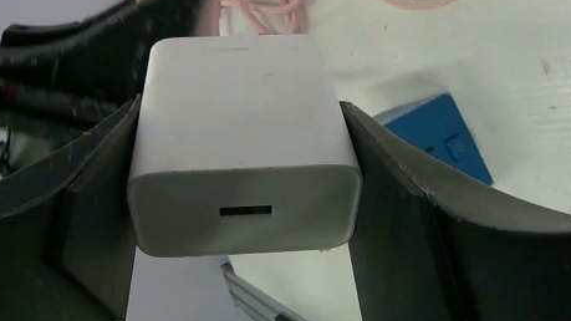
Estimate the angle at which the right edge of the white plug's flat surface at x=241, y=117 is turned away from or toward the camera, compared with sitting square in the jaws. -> 0°
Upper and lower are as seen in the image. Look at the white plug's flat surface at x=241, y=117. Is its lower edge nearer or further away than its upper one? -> nearer
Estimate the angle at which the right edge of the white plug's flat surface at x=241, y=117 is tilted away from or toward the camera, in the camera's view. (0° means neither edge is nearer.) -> 0°
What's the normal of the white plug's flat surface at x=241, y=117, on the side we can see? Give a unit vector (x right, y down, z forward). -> x=0.05, y=-0.74, z=-0.68
